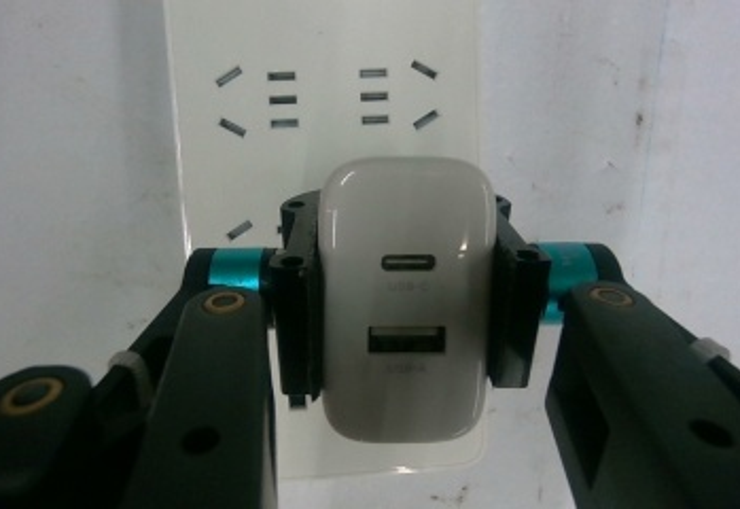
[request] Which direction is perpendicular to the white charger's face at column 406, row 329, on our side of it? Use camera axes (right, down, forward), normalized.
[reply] x=0.02, y=0.17, z=-0.98
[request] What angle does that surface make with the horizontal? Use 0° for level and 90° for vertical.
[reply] 6 degrees
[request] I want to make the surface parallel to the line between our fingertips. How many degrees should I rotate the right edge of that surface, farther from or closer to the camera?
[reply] Turn it farther from the camera by 1 degree
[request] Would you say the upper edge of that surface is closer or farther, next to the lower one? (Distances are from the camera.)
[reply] Closer
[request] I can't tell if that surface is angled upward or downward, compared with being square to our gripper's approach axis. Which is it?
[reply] Up
